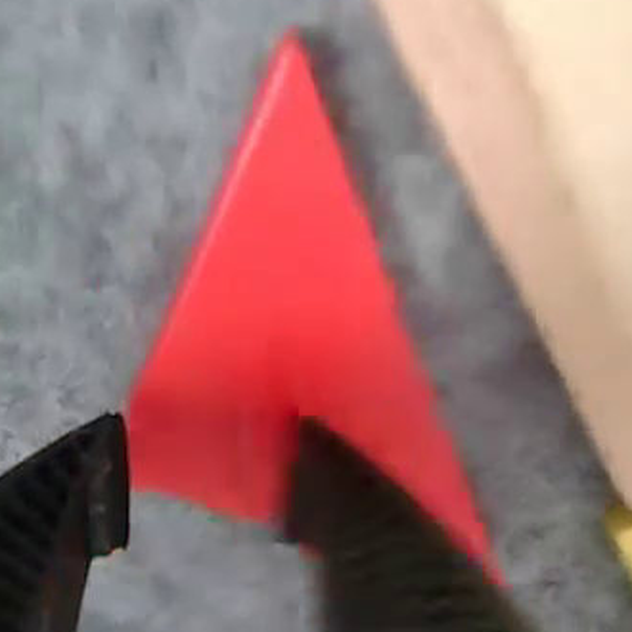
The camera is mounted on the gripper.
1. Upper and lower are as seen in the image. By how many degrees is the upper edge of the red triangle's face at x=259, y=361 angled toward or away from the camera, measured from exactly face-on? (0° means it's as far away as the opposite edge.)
Toward the camera by 22 deg
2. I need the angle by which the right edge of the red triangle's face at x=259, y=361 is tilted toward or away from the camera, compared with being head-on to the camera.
Away from the camera by 4 deg
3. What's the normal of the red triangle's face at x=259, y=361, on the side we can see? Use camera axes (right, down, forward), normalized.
(0.13, 0.32, -0.94)
